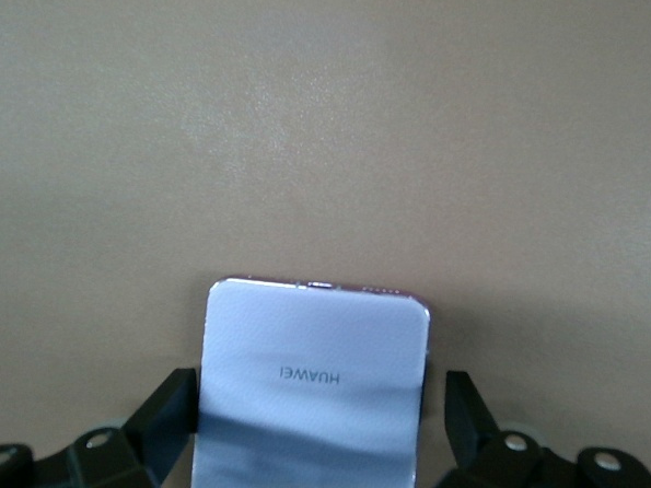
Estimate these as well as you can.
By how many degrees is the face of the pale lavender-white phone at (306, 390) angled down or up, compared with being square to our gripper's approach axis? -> 9° up
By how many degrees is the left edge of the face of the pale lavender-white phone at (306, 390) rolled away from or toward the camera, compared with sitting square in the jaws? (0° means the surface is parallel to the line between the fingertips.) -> 0°
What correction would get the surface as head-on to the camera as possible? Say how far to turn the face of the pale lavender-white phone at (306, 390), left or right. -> Turn it 6° right
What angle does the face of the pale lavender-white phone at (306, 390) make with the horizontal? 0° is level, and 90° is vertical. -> 1°
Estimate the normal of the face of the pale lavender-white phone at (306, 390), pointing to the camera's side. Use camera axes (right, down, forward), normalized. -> x=-0.06, y=0.00, z=-1.00
